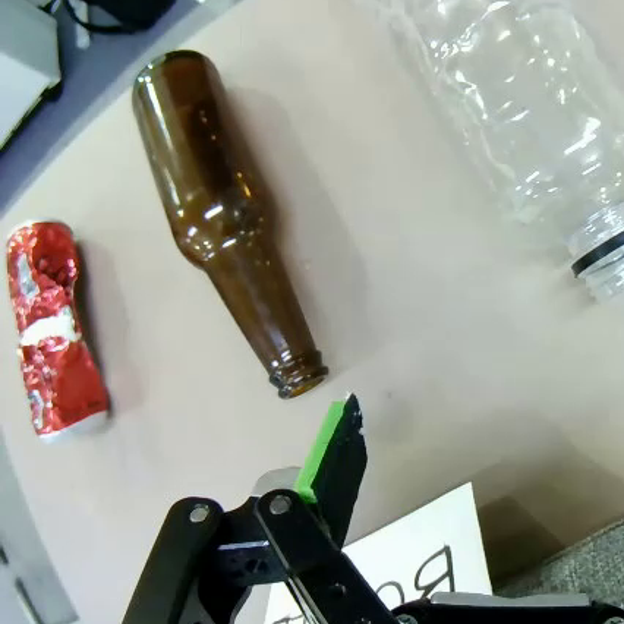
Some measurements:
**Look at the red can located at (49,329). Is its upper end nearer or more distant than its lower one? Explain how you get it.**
Ends: upper (34,222); lower (76,433)
Axis, lower to upper (right, down, forward): x=-0.30, y=-0.94, z=0.14
Result: more distant

